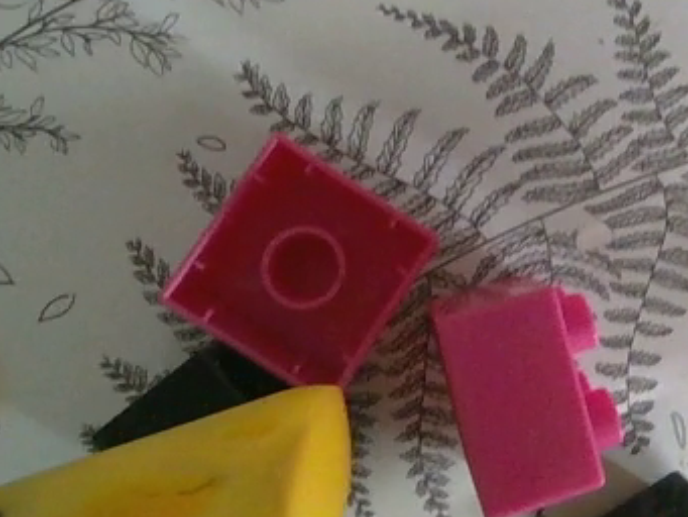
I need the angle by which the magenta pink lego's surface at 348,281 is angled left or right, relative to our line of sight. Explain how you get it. Normal (right, down, forward): [-0.10, 0.08, -0.99]
Result: 5° left.
